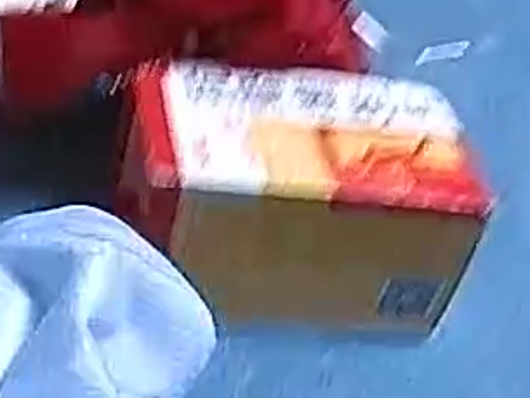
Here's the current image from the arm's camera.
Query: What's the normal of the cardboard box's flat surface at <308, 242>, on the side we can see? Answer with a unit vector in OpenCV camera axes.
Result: x=0.15, y=0.61, z=-0.78
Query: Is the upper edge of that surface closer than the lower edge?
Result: yep
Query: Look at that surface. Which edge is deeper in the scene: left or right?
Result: right
